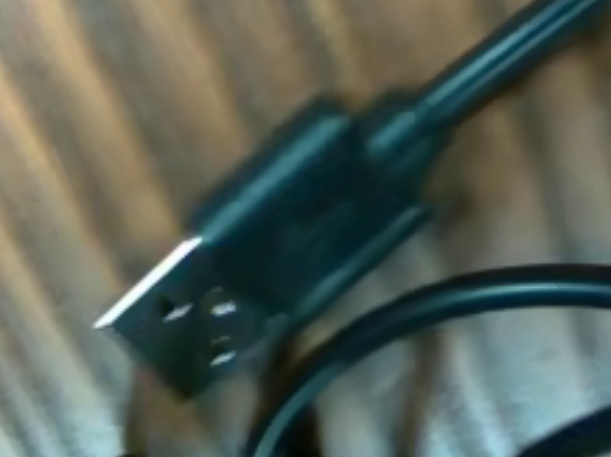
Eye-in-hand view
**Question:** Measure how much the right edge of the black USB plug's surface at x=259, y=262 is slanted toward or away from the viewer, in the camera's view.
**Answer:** 3 degrees toward the viewer

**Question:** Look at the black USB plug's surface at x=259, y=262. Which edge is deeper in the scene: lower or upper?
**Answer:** the lower edge

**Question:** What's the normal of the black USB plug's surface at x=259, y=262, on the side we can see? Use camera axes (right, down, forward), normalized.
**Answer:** x=-0.01, y=0.40, z=-0.92

